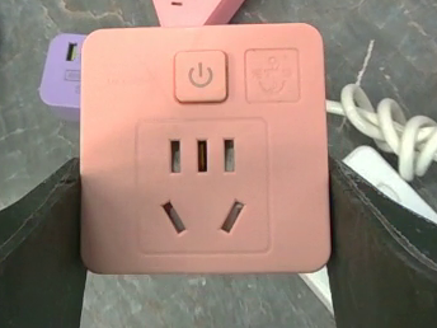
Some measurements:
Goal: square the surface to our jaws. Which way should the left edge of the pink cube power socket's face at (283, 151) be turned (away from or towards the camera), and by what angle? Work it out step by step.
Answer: Normal (right, down, forward): x=-0.03, y=0.01, z=-1.00
Line between the fingertips: x=1.00, y=0.00, z=0.00
Result: turn it 2 deg towards the camera
